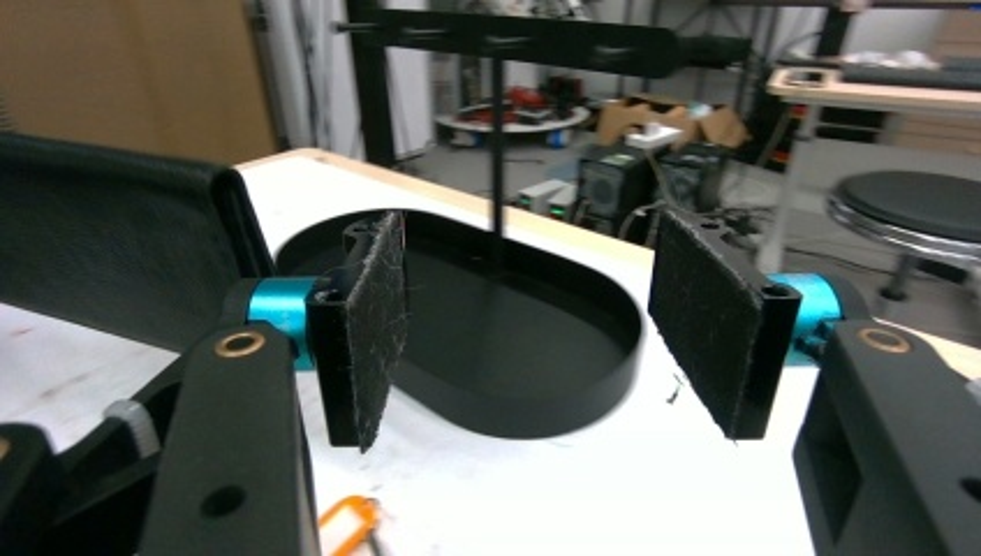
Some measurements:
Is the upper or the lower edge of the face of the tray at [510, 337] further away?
upper
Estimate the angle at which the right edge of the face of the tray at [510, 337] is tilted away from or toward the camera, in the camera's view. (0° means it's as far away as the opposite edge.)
0 degrees
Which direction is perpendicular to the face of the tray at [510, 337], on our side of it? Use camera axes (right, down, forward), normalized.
(-0.02, -0.85, -0.52)
